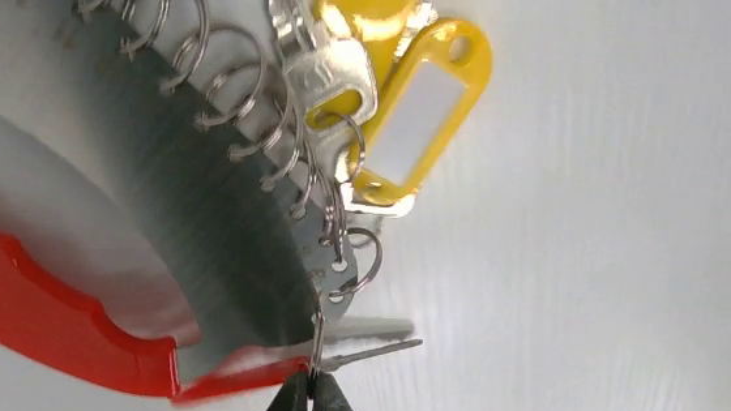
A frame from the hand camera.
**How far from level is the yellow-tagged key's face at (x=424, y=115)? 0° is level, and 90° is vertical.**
3°

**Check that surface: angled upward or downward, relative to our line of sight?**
downward

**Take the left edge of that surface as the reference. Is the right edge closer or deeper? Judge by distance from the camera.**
deeper

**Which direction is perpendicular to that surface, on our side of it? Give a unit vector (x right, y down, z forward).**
[0.28, 0.45, -0.85]

